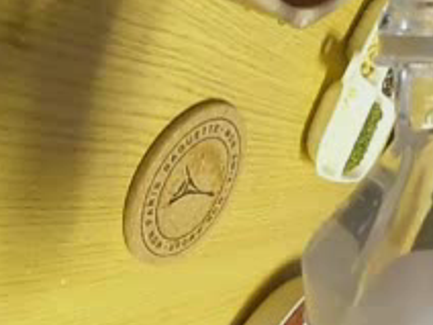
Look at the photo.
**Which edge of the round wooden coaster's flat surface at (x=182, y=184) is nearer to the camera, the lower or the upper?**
the upper edge

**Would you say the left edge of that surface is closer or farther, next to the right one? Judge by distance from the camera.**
closer

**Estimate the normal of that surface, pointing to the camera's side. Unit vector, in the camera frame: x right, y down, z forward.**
[0.81, 0.33, -0.48]

